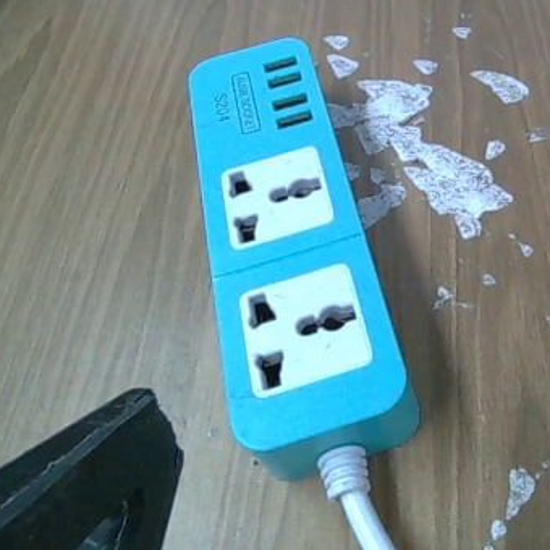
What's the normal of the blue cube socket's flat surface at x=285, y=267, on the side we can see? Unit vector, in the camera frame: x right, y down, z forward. (-0.28, -0.48, -0.83)
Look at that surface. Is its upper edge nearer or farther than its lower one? farther
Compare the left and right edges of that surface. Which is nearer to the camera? the right edge
